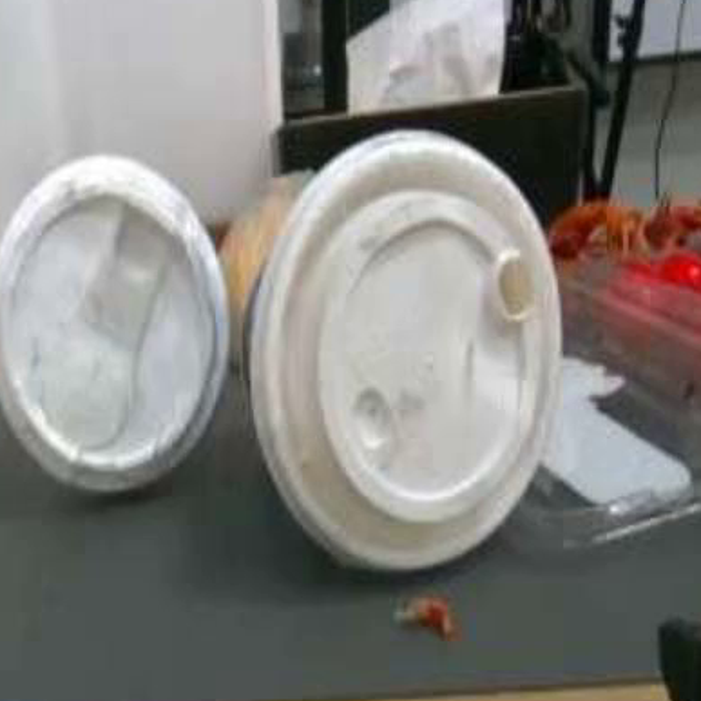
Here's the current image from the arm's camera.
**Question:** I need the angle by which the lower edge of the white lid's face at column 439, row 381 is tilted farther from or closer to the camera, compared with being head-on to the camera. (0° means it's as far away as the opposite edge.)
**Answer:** Farther from the camera by 3 degrees.

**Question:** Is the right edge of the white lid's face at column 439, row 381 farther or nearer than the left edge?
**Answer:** Farther.

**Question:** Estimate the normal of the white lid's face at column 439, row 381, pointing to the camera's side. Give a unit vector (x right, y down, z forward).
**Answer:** x=0.33, y=0.02, z=-0.94

